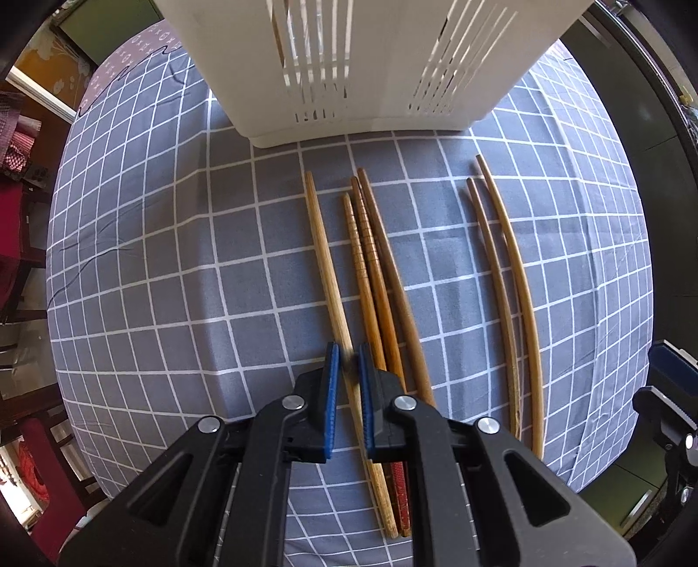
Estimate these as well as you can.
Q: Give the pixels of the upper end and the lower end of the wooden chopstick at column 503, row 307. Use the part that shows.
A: column 467, row 178 and column 514, row 440
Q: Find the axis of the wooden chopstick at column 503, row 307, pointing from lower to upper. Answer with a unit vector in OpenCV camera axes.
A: x=-0.26, y=-0.97, z=0.02
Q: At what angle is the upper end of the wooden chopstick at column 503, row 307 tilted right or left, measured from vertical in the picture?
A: Left by 10 degrees.
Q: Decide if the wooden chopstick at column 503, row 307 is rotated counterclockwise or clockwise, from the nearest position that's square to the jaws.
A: Counterclockwise.
